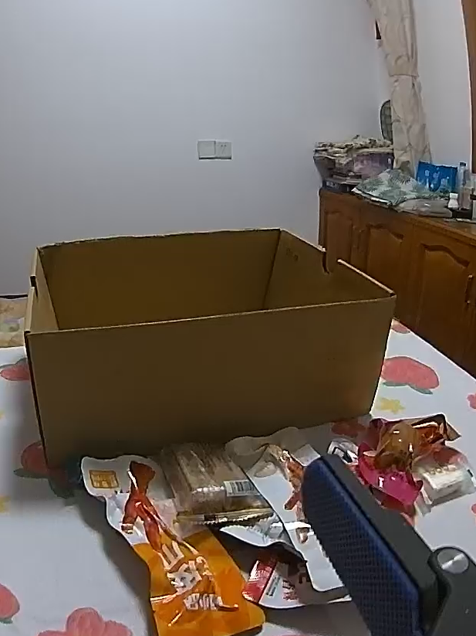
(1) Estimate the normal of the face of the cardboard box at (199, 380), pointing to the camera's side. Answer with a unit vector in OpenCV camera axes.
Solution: x=0.35, y=0.43, z=-0.83
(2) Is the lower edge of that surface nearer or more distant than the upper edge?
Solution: More distant
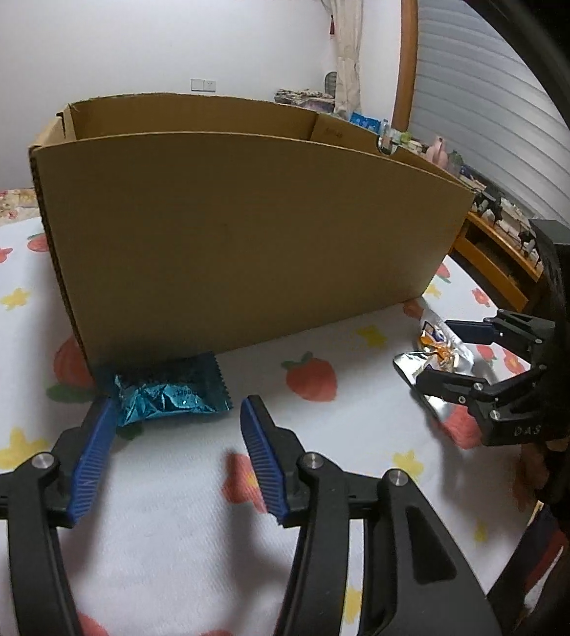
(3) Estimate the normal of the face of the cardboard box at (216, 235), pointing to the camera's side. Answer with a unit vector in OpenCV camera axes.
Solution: x=0.48, y=0.72, z=-0.50
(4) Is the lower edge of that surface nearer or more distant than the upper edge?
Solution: More distant
